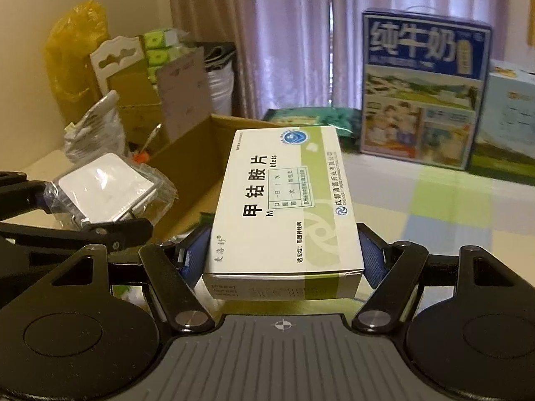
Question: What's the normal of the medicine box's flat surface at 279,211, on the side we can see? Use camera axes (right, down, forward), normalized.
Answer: [-0.11, -0.69, -0.72]

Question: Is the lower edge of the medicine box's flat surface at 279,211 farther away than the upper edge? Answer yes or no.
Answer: no

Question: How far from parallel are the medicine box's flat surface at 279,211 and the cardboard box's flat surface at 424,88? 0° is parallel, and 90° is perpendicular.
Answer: 85°

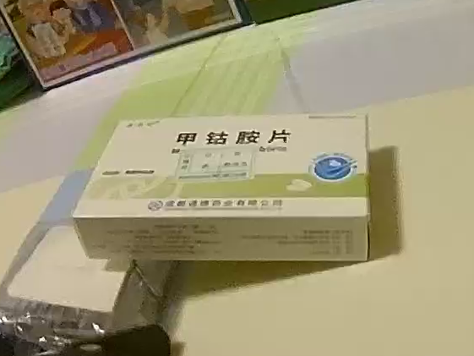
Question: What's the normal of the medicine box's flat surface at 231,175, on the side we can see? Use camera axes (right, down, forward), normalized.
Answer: [-0.13, -0.78, -0.61]

